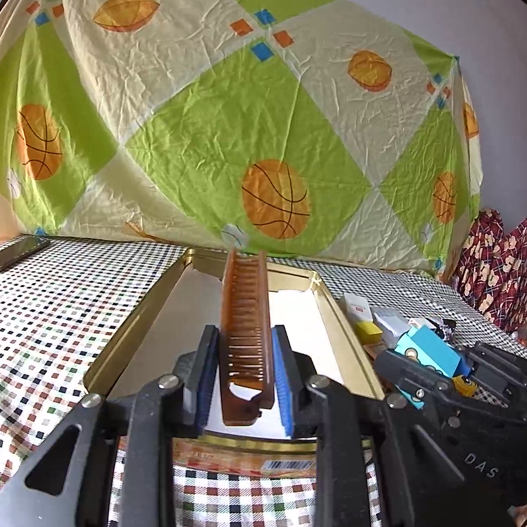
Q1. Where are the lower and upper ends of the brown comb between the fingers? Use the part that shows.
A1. (249, 425) and (243, 249)

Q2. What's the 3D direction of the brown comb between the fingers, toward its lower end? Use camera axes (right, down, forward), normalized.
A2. (0.07, 0.76, -0.64)

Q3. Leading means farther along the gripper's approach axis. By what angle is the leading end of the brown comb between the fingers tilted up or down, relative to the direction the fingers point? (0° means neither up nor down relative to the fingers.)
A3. 35 degrees up

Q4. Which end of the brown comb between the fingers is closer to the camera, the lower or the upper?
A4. The lower end

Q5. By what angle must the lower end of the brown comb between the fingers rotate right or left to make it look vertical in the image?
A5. Turn it 2 degrees left

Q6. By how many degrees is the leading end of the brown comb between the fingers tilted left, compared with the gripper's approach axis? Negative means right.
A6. 2

